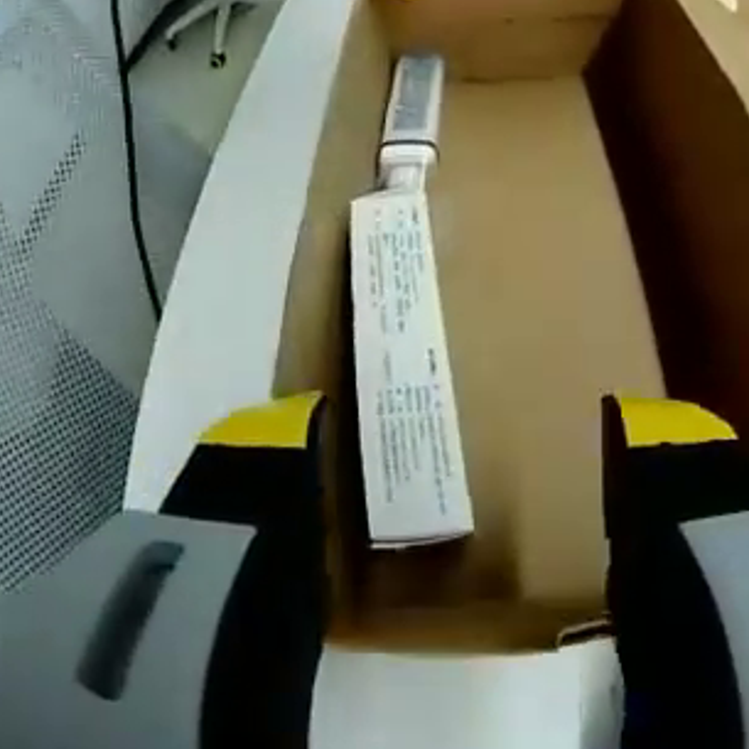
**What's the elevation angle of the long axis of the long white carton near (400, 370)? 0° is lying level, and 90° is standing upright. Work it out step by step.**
Ends: upper (385, 192); lower (422, 545)
Axis, lower to upper (right, down, forward): x=-0.06, y=-0.94, z=0.35
Up: x=-0.20, y=-0.35, z=-0.91
Result: 1 degree

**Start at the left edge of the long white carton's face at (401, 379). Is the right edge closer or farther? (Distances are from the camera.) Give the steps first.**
Normal (right, down, forward): x=-0.21, y=-0.33, z=-0.92
Result: closer

